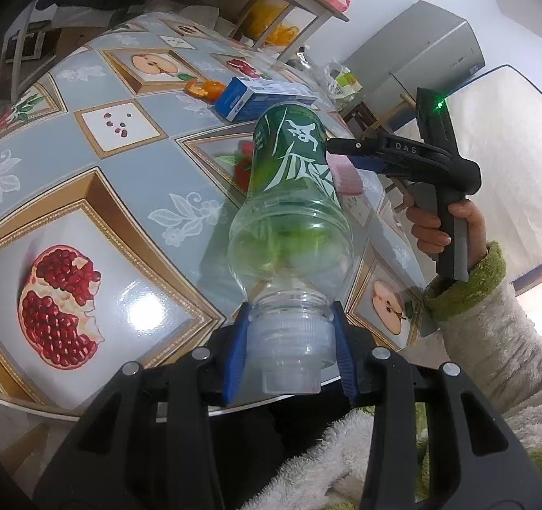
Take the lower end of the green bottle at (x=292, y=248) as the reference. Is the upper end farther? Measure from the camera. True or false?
True
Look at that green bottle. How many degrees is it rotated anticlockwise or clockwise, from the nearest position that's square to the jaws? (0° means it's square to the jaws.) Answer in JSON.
{"direction": "anticlockwise", "degrees": 2}
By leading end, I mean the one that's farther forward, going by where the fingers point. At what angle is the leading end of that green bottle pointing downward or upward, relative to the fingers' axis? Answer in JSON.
{"direction": "up", "degrees": 48}
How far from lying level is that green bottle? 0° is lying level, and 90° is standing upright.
6 degrees
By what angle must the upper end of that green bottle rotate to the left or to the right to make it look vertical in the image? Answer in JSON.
{"turn": "right", "degrees": 1}
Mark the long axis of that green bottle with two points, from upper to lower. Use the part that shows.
(x=289, y=102) and (x=296, y=394)
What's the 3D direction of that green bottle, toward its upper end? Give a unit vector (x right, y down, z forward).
[0.02, -0.91, 0.42]
